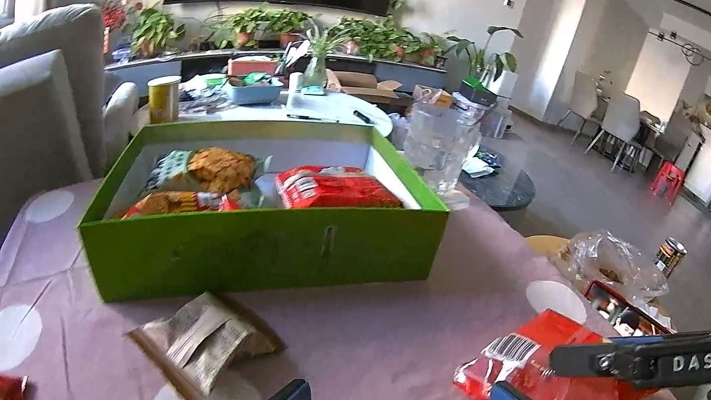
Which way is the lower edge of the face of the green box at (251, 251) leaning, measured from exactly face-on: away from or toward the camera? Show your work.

Normal (right, down, forward): [0.25, 0.49, -0.83]
Result: Away.

